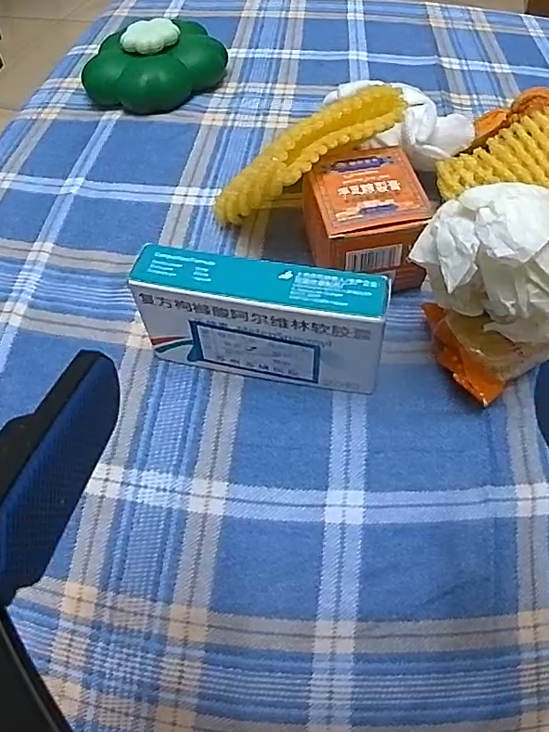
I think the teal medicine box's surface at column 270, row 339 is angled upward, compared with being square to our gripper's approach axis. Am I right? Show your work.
Normal (right, down, forward): (-0.22, 0.83, -0.50)
Fingers: (0.08, -0.53, 0.85)
Result: Nope
